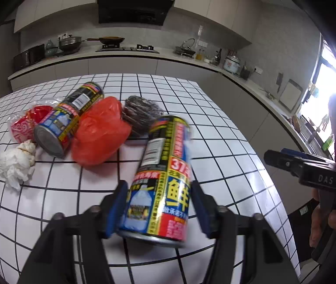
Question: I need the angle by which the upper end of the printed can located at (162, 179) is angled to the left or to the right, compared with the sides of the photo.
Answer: 11 degrees right.

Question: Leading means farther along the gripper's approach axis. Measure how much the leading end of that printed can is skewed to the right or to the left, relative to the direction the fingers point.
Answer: 13 degrees right.

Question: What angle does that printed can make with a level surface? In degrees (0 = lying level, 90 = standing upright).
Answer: 2 degrees.

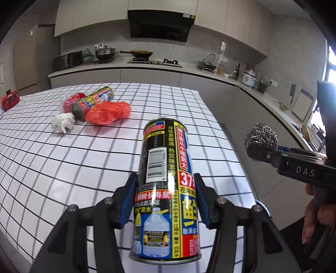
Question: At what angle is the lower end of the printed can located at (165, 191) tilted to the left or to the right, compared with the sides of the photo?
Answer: 0 degrees.

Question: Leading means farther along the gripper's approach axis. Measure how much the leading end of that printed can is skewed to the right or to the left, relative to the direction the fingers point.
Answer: 1 degree right.

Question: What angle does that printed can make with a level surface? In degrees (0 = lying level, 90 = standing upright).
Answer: 8 degrees.

